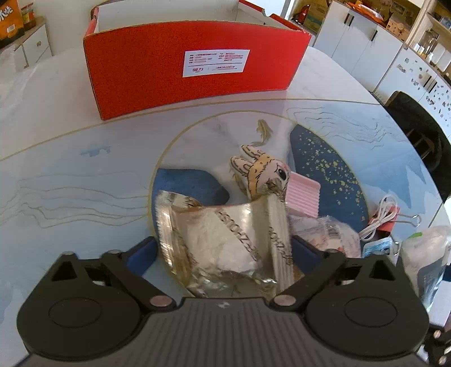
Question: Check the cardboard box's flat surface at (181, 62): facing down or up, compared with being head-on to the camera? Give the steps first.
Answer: Normal (right, down, forward): [0.41, 0.84, -0.36]
Result: down

